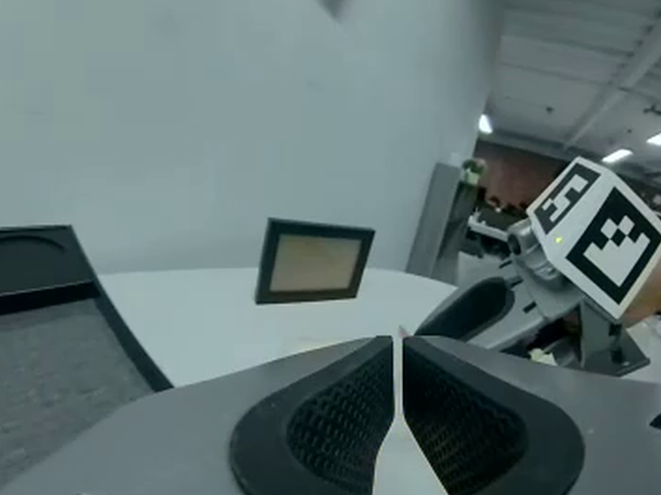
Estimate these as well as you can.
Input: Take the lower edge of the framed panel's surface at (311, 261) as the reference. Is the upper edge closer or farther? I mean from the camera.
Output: Closer
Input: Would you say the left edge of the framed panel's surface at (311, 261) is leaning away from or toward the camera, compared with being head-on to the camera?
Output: Toward
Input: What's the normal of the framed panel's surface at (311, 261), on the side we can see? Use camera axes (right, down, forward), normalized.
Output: [0.45, 0.39, -0.81]
